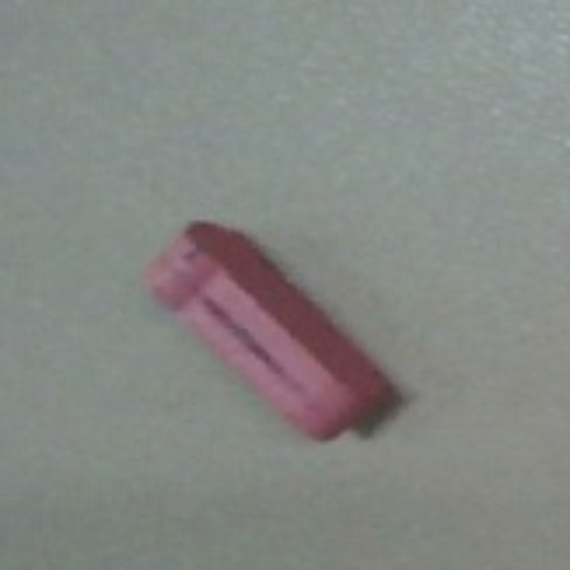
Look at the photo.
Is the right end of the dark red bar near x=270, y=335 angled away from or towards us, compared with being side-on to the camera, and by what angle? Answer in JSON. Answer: {"direction": "towards", "degrees": 19}
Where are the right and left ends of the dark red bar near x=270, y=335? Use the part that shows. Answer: x=363, y=425 and x=170, y=238
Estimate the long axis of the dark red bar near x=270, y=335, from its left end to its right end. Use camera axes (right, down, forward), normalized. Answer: [0.62, 0.70, -0.35]
